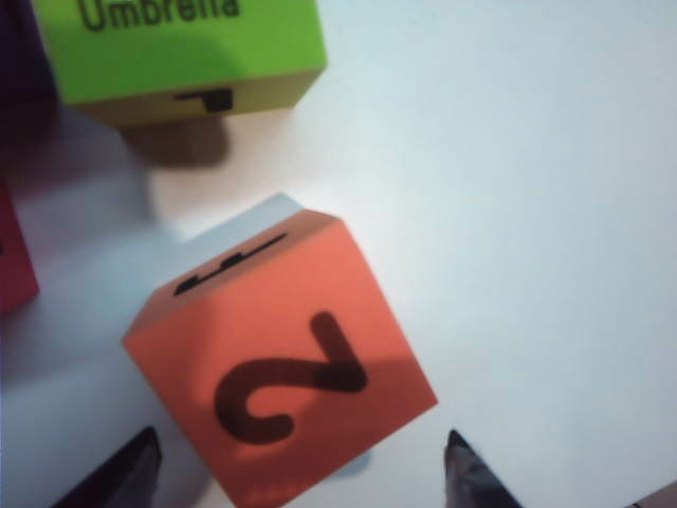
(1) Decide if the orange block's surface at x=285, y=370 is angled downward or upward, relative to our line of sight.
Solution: down
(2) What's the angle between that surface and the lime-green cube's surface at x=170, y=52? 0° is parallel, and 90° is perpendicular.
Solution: 3 deg
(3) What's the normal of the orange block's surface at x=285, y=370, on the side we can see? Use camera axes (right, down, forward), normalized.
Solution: x=0.21, y=0.16, z=-0.96
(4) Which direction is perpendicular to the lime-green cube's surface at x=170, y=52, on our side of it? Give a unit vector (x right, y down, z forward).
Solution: x=0.25, y=0.15, z=-0.96
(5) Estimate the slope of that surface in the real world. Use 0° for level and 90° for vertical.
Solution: 1 deg
